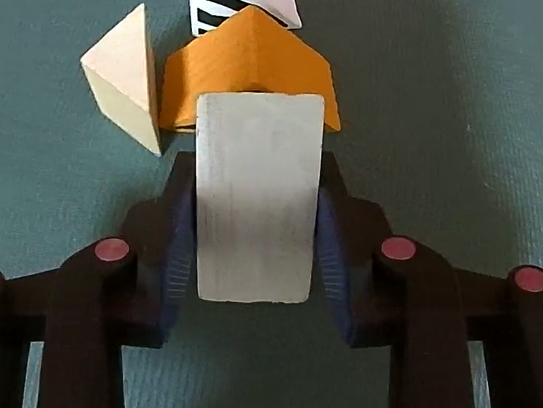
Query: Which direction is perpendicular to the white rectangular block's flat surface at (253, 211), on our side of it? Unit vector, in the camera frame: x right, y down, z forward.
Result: (0.01, 0.40, -0.92)
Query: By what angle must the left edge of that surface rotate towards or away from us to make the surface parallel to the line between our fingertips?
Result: Turn it 2 deg towards us
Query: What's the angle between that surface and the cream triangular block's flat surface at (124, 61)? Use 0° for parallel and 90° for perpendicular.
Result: 40 deg
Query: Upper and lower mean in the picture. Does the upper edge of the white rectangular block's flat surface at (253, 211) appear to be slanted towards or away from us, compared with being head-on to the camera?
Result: Towards
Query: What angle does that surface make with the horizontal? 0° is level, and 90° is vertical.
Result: 44 deg
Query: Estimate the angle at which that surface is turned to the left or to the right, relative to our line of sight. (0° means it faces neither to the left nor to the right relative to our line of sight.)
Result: 2 deg left
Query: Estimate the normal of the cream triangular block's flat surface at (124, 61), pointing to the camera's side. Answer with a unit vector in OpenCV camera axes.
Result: (0.07, -0.28, -0.96)
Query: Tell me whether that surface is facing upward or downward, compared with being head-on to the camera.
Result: Up
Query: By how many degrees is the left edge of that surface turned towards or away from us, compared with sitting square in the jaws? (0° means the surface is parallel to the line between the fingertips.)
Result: 2 deg towards
